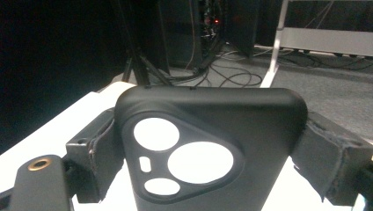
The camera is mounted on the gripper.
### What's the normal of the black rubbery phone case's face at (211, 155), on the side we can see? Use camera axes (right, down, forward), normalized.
[0.02, 0.44, -0.90]

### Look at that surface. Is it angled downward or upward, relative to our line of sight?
down

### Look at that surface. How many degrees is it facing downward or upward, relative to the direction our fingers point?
8° down

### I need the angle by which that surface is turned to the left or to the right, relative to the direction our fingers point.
1° right

